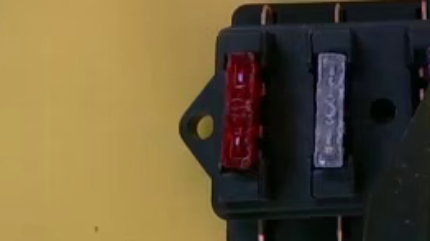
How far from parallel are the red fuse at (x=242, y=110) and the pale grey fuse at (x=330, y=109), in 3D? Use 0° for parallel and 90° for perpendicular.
3°
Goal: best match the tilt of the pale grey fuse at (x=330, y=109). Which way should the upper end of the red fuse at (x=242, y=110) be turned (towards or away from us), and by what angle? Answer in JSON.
{"turn": "away", "degrees": 2}
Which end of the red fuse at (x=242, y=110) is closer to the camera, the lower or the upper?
The lower end
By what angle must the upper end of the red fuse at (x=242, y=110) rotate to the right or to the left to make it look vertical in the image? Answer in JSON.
{"turn": "left", "degrees": 3}
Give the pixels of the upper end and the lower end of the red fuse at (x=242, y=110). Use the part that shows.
(x=245, y=53) and (x=239, y=169)
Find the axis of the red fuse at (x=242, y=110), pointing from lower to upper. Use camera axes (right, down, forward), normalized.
x=0.04, y=-0.99, z=0.16
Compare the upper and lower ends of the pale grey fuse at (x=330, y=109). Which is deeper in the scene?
The upper end
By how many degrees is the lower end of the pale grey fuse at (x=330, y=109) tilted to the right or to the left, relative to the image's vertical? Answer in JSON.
{"direction": "left", "degrees": 2}
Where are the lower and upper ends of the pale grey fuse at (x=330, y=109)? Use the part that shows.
(x=328, y=166) and (x=331, y=53)
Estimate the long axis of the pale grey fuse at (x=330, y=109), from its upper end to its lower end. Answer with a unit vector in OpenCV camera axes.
x=-0.07, y=0.98, z=-0.20
